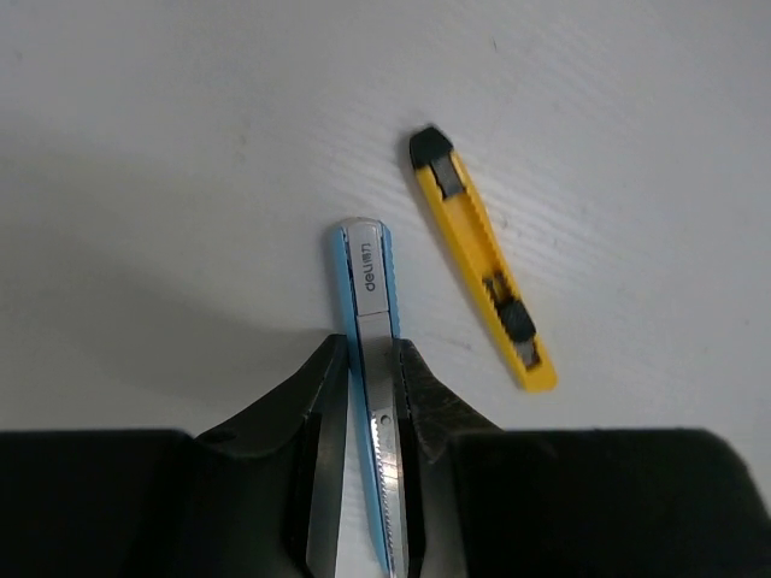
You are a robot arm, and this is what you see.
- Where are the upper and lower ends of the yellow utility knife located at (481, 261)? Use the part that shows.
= (421, 130) and (540, 393)
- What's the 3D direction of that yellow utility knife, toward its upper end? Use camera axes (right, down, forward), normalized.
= x=-0.45, y=-0.85, z=-0.28
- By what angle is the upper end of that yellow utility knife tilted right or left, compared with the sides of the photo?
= 24° left
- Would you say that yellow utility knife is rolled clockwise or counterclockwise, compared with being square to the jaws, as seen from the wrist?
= Counterclockwise
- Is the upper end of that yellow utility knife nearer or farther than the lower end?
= Nearer
